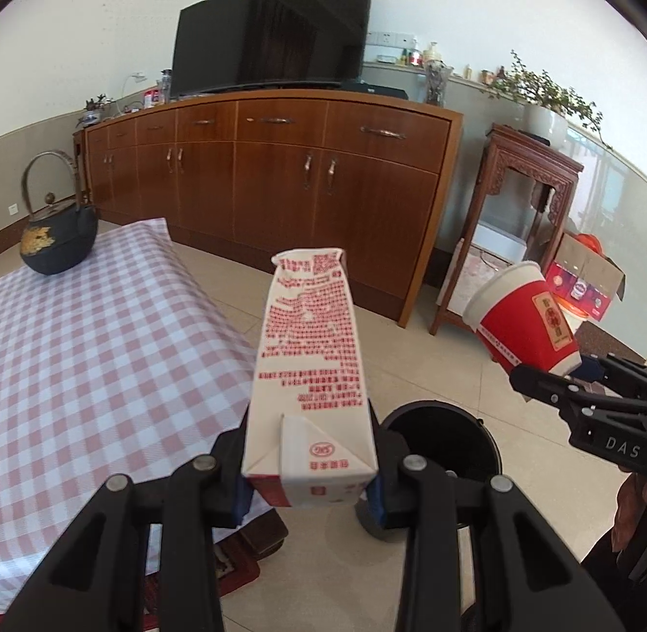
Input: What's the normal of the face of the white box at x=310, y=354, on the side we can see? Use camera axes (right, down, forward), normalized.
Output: (0.04, -0.75, -0.66)
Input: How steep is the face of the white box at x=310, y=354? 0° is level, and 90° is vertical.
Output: 6 degrees
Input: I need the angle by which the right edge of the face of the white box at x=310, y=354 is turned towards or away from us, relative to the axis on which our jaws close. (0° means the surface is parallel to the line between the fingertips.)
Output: Towards us by 1 degree
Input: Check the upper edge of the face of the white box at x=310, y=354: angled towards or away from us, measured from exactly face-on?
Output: Away from us
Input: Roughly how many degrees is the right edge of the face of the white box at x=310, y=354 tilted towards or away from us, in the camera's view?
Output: Away from us by 1 degree
